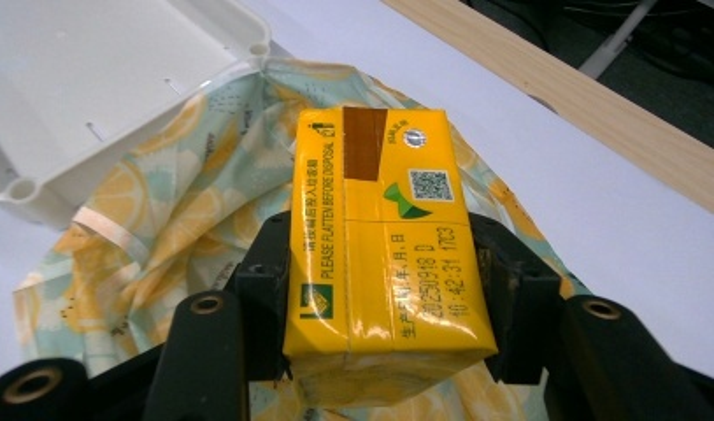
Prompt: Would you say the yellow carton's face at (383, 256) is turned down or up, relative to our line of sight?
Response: up

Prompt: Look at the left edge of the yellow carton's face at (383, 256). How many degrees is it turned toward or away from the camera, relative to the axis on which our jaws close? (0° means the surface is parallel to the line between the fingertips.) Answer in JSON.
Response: {"direction": "toward", "degrees": 1}

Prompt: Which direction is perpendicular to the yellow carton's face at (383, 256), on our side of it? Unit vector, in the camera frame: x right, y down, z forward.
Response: (0.07, -0.49, -0.87)

